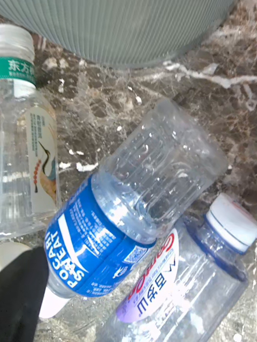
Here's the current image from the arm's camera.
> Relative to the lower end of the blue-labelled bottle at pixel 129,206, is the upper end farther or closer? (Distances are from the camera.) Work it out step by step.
Ends: upper 203,128; lower 34,307
Axis, lower to upper (right, down, forward): x=0.69, y=-0.68, z=-0.27
Result: Closer
